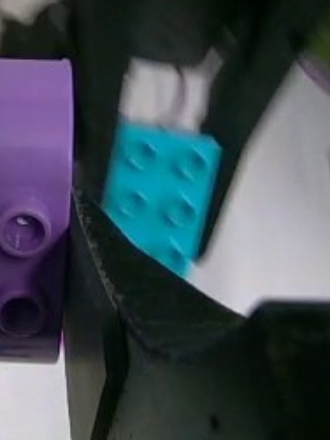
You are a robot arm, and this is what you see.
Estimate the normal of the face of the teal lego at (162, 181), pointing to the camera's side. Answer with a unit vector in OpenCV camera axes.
(0.08, 0.22, -0.97)

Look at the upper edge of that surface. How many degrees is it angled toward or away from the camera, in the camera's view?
10 degrees toward

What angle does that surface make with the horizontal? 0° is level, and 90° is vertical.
52 degrees

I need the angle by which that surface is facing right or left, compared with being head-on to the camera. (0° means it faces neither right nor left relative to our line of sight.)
4 degrees right

